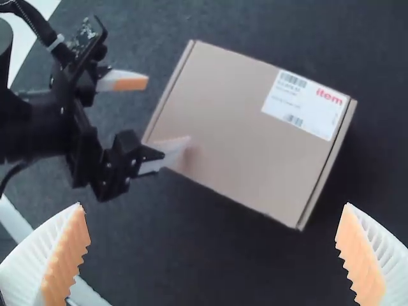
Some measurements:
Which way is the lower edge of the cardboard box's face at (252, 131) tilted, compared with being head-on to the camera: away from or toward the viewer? Toward
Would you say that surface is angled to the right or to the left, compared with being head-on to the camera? Left
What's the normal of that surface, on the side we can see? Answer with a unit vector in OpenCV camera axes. (-0.34, -0.17, -0.93)
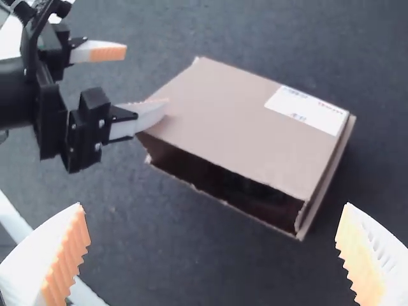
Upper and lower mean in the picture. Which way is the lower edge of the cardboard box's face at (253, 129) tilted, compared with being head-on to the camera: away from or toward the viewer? Toward
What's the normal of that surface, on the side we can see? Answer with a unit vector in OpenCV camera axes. (-0.05, -0.65, -0.76)
